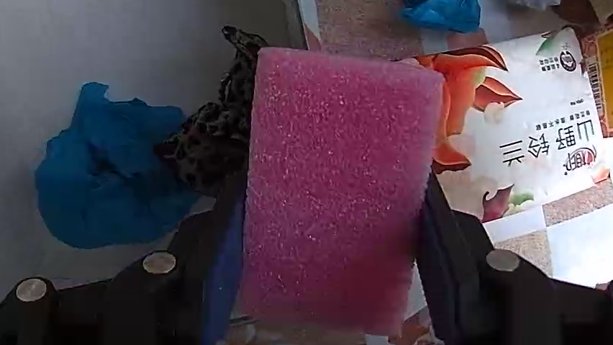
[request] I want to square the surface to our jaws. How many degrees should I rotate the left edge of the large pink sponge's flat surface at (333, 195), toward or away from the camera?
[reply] Turn it toward the camera by 2 deg
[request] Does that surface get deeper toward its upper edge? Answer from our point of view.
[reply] No
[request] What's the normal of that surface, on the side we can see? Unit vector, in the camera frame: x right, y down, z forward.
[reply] [-0.08, 0.21, -0.98]
